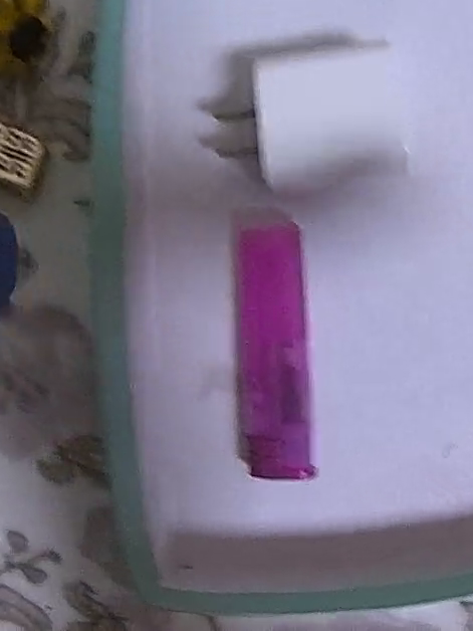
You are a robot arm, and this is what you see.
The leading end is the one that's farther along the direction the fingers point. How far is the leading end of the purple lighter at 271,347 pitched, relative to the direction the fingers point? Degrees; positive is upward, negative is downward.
49
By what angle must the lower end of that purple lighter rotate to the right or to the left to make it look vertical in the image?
turn it to the left by 3 deg
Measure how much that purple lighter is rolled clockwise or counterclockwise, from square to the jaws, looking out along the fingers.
counterclockwise by 4 deg
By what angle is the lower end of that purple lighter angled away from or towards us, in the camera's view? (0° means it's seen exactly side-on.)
away from us by 3 deg
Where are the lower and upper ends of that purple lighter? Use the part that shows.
277,482 and 264,211
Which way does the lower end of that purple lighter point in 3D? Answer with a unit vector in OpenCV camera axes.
[0.03, 1.00, -0.01]
